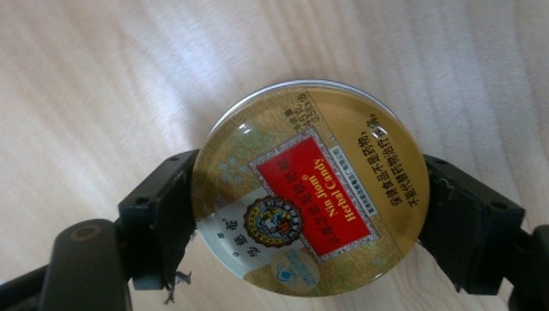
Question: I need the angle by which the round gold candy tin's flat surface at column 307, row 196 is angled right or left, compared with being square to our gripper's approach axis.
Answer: 3 degrees left

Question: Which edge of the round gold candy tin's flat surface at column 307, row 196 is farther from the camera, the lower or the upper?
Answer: Lower

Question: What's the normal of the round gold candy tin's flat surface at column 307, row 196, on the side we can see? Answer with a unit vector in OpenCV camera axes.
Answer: [-0.04, 0.30, -0.95]

